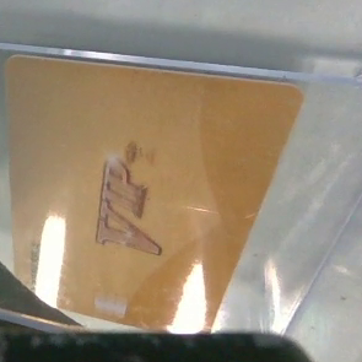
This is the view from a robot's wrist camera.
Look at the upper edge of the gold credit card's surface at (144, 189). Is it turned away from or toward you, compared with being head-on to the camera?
toward
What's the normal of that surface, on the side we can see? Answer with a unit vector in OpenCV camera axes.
[-0.11, 0.72, -0.68]
